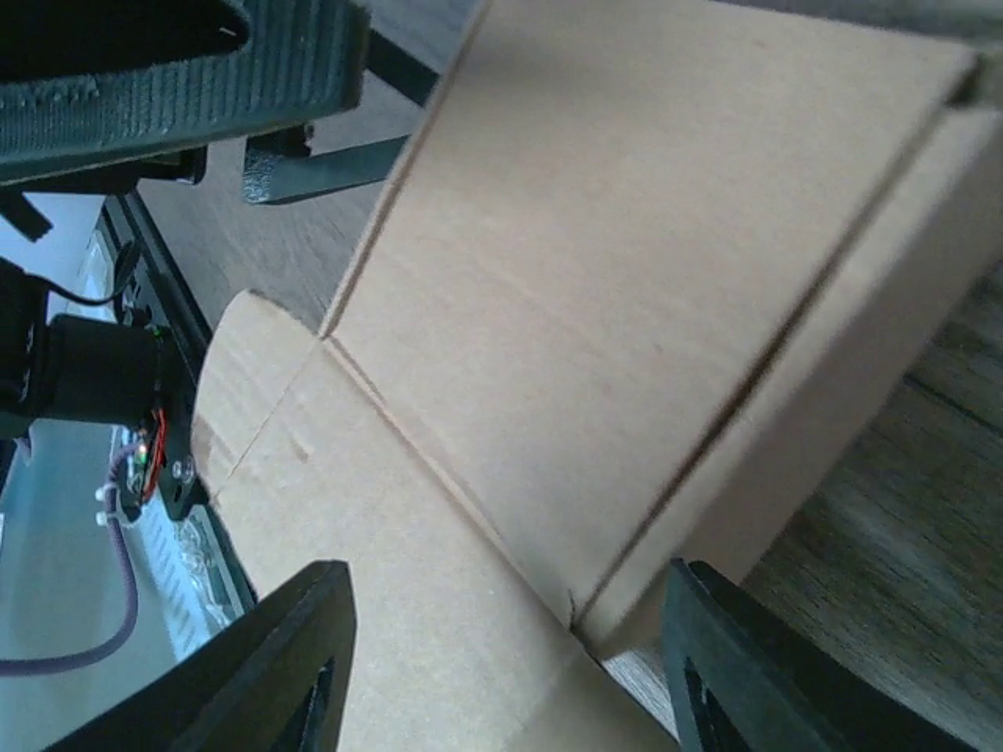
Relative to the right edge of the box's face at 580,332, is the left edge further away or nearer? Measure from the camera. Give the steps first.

Normal (right, down, forward): x=-0.62, y=-0.17, z=-0.77
Result: further away

